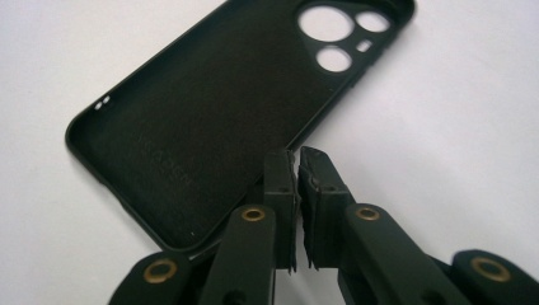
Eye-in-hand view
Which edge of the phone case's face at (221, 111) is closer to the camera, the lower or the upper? Lower
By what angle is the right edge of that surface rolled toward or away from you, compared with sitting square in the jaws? 2 deg away
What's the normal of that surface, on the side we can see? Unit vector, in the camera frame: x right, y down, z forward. [0.04, -0.39, -0.92]
